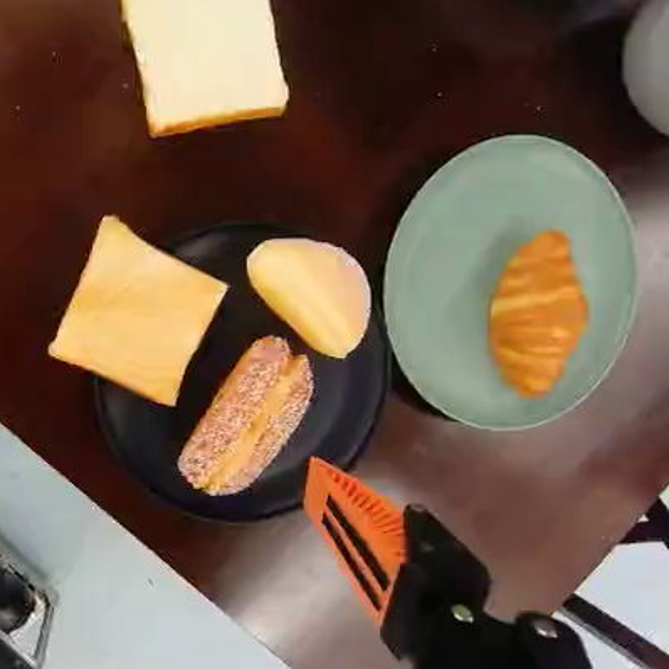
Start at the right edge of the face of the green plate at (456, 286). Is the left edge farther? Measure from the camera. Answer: No.
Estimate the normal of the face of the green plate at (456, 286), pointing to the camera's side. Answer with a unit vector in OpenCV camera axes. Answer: (0.41, 0.01, -0.91)
